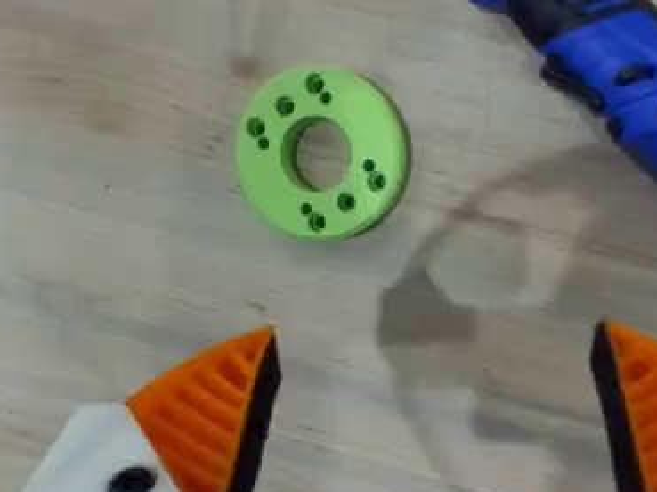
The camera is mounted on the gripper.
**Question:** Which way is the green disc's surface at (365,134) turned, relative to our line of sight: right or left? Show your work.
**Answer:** Normal (right, down, forward): [-0.29, 0.06, -0.95]
Result: left

